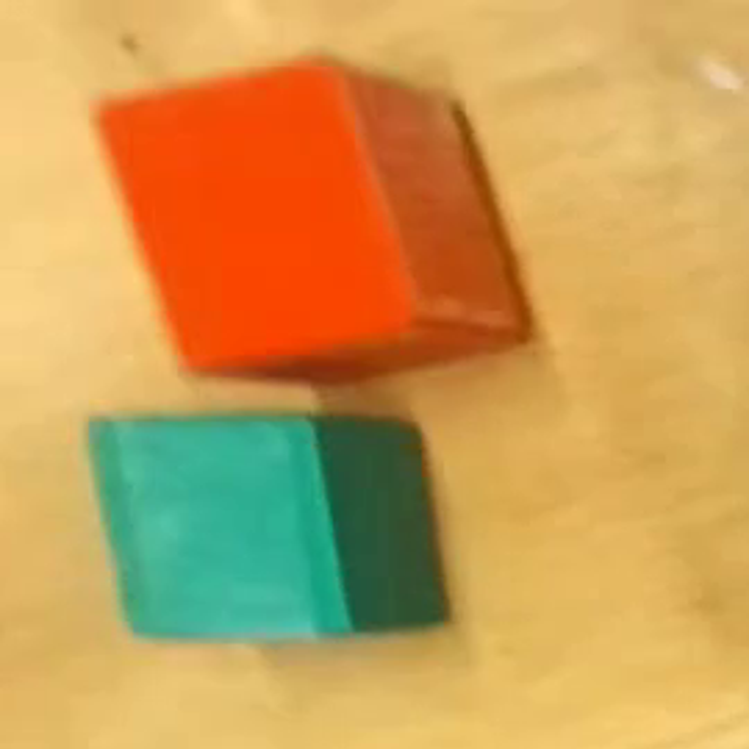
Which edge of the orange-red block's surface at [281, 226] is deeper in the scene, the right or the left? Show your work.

Normal (right, down, forward): (-0.55, -0.02, -0.83)
Result: The left edge.

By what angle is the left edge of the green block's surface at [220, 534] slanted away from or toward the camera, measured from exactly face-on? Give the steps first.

Normal (right, down, forward): (-0.56, -0.01, -0.83)
Result: 37 degrees away from the camera.

